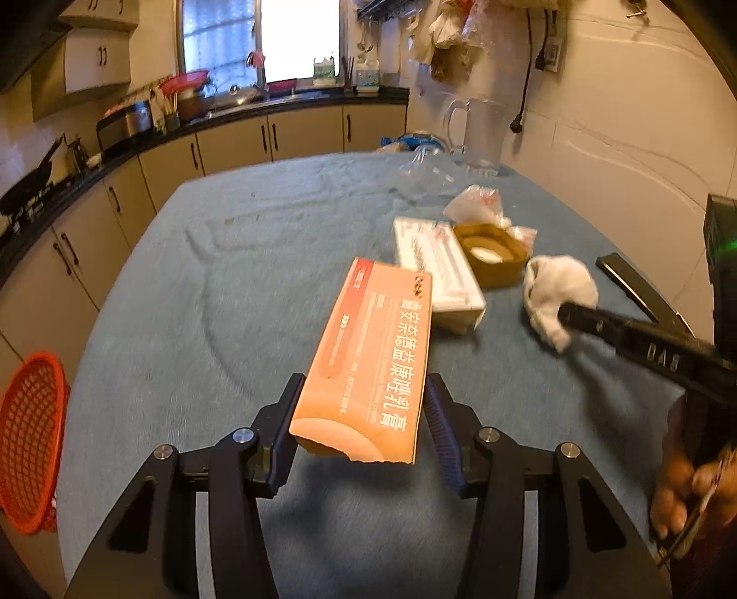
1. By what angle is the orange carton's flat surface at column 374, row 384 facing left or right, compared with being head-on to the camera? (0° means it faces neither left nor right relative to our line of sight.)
Right by 6°.
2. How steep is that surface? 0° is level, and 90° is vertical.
4°.
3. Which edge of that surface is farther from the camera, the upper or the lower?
The upper edge.
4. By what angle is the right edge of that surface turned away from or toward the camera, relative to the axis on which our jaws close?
Away from the camera by 3°.
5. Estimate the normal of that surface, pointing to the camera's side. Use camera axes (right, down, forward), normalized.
[0.07, -0.75, -0.66]
